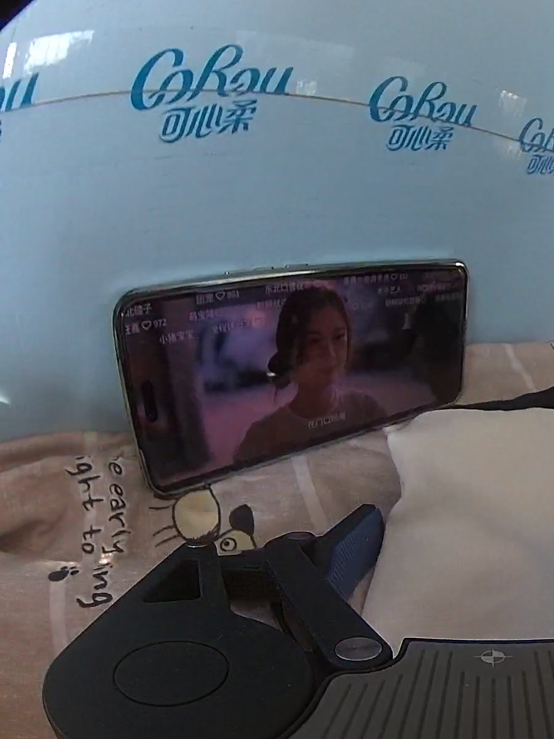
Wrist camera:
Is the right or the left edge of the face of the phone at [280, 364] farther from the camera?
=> The right edge.
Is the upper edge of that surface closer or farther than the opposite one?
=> Closer.
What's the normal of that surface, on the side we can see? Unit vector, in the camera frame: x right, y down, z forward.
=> (0.37, 0.22, -0.90)
